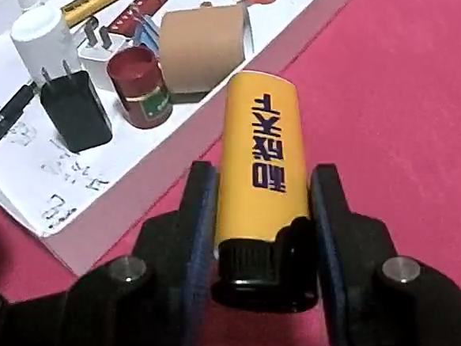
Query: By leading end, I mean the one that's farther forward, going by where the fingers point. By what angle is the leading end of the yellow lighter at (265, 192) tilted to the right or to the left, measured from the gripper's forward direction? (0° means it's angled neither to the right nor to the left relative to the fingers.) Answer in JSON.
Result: {"direction": "left", "degrees": 3}
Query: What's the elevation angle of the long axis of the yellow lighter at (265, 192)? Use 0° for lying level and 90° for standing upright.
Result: 4 deg
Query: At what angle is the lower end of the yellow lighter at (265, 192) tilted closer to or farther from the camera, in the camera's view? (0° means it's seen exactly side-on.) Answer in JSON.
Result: {"direction": "closer", "degrees": 41}
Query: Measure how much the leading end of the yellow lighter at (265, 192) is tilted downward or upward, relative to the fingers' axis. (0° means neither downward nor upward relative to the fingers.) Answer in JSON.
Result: {"direction": "up", "degrees": 20}
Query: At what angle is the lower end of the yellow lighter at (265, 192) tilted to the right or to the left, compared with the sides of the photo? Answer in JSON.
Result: {"direction": "right", "degrees": 3}
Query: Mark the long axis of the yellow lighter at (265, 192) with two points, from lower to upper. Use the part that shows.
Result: (272, 312) and (258, 70)
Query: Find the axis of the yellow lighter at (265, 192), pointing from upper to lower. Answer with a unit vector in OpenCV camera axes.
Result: (-0.01, 0.76, -0.65)
